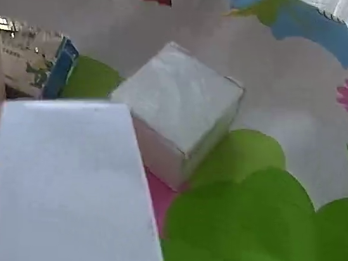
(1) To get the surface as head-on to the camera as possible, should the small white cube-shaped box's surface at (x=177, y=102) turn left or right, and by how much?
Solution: turn it 8 deg left
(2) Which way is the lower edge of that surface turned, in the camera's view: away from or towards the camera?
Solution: towards the camera
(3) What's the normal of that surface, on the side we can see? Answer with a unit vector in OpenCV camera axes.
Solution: (0.10, -0.51, -0.85)
